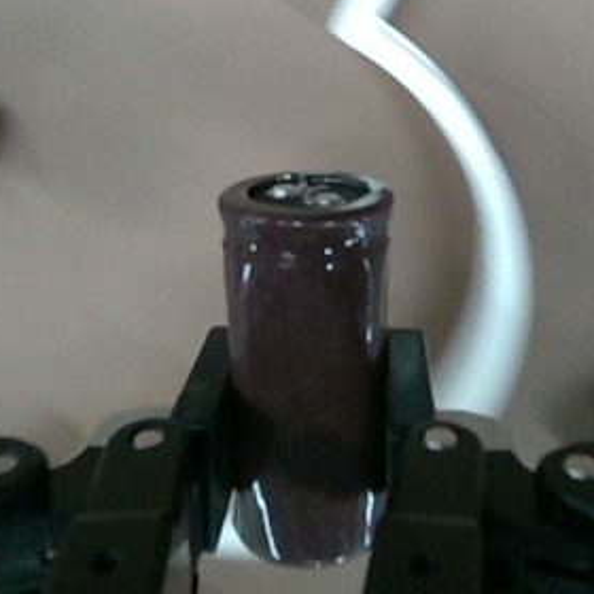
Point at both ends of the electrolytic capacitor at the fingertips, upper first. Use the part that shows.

(299, 172) and (312, 565)

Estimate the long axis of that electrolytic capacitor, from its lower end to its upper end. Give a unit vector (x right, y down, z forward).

(-0.04, -0.94, -0.34)

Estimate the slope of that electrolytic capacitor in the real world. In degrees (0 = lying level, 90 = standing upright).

3 degrees.

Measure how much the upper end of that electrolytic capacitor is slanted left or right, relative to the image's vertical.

Left by 2 degrees.

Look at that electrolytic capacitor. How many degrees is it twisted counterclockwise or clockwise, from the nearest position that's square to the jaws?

0 degrees.

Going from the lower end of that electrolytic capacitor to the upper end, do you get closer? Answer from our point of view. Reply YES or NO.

YES

